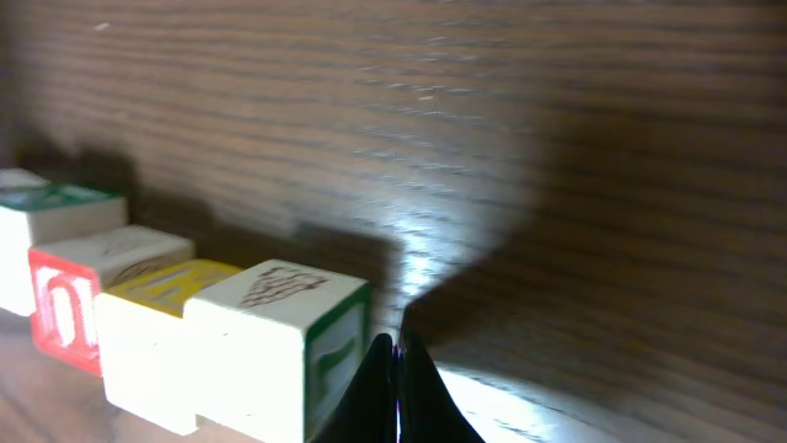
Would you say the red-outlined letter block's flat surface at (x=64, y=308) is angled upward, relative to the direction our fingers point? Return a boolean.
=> True
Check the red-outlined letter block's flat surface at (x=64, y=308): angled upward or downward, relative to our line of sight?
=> Downward.
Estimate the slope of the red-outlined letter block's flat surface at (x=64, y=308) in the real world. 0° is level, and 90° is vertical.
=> 3°.
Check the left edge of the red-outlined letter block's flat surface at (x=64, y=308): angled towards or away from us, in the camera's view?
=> Away from us.
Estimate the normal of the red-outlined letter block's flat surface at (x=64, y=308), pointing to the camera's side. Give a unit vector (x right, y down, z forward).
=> (-0.33, 0.18, -0.93)
